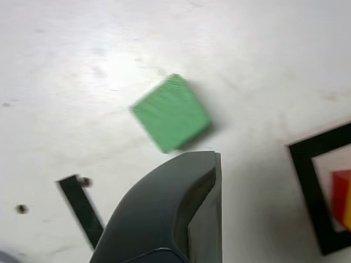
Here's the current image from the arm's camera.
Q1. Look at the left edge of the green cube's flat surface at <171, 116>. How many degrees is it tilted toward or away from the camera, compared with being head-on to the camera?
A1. 6° away from the camera

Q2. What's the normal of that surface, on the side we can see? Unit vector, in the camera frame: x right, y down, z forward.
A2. (-0.09, 0.03, -1.00)

